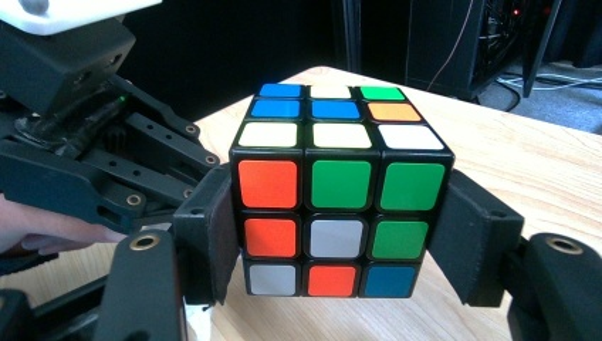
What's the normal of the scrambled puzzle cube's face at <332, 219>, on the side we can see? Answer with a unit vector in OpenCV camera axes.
x=-0.01, y=0.47, z=-0.88
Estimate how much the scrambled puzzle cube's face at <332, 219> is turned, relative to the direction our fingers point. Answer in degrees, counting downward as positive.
11
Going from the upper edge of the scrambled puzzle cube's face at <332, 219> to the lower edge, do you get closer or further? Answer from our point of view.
further
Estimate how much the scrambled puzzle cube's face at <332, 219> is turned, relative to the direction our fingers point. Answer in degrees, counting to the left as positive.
1
